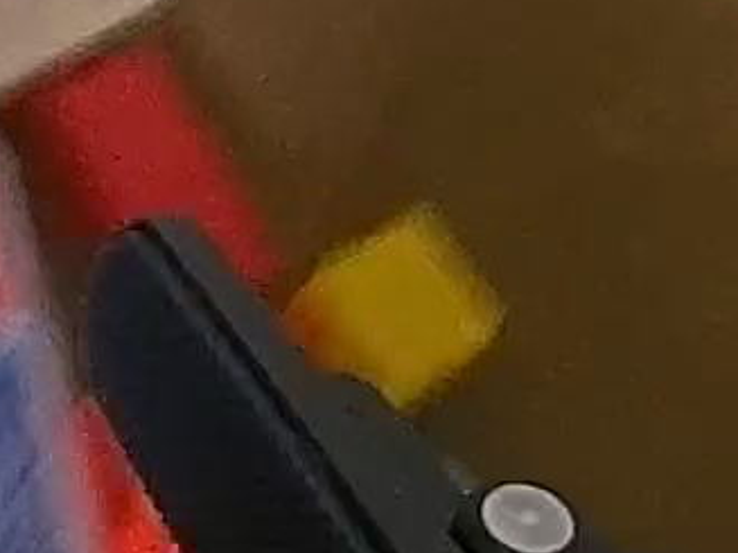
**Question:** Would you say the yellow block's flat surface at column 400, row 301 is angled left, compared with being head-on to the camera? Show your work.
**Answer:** Normal (right, down, forward): [0.47, -0.44, -0.77]
Result: No

